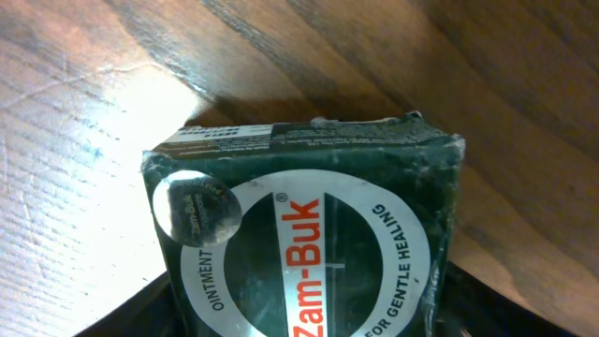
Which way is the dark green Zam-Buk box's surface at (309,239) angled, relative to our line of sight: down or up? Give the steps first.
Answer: Normal (right, down, forward): [-0.01, 0.35, -0.94]
Result: Down
